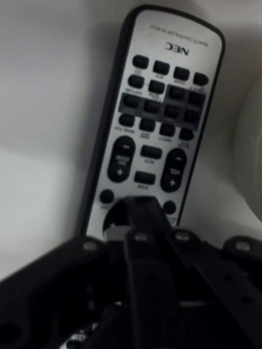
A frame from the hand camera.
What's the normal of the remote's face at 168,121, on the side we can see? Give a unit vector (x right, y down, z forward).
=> [0.36, 0.19, -0.92]
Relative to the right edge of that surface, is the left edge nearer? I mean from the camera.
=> yes
